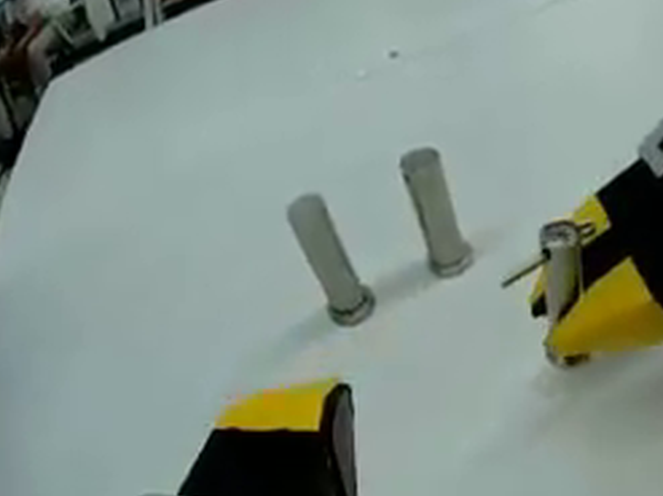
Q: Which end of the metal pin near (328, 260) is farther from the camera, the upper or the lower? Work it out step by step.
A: Ends: lower (360, 322); upper (300, 197)
Axis, upper to lower (right, down, forward): (0.35, 0.75, 0.56)
Result: The lower end
